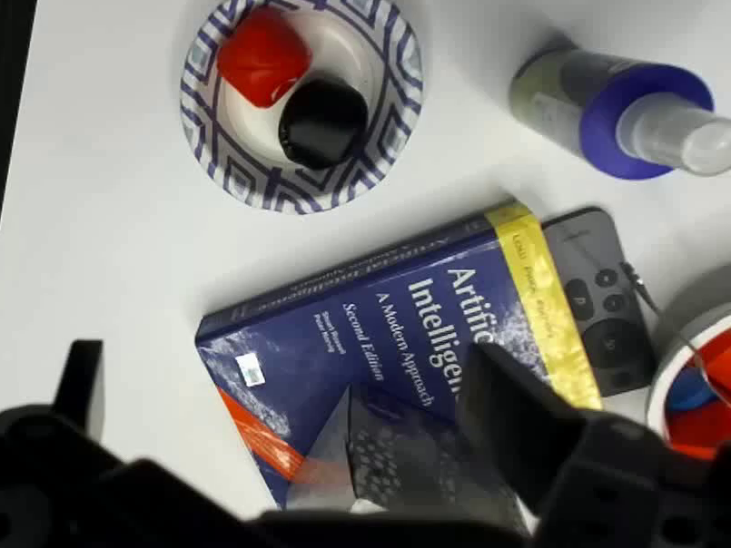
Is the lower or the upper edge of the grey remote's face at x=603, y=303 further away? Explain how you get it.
Normal (right, down, forward): (0.06, 0.36, -0.93)
Result: lower
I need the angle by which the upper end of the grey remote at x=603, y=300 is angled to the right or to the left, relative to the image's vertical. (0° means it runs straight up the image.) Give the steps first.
Ends: upper x=578, y=211; lower x=629, y=393
Result: 16° left
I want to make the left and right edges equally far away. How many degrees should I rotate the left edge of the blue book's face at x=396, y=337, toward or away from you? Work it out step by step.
Normal (right, down, forward): (0.06, 0.36, -0.93)
Result: turn it 6° away from me
